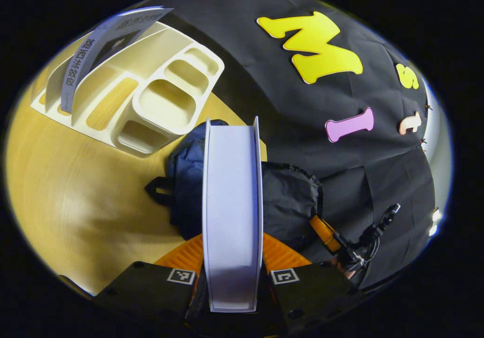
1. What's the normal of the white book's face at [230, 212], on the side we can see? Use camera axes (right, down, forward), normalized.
[0.11, -0.25, -0.96]
